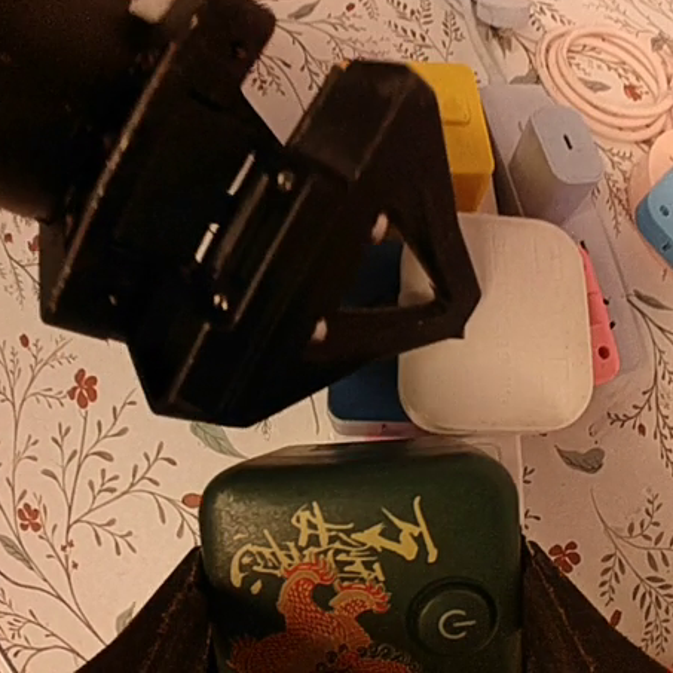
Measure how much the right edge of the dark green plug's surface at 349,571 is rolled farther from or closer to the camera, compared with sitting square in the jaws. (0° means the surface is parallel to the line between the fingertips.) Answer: 3° closer
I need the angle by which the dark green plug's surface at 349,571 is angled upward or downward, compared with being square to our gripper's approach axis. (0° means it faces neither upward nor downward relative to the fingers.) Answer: 37° up
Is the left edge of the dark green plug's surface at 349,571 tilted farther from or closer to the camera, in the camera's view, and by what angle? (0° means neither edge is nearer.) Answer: 5° farther
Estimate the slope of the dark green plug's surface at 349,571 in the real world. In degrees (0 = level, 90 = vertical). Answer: 8°
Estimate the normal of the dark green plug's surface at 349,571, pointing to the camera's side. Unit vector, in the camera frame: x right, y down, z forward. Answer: (-0.11, -0.15, -0.98)
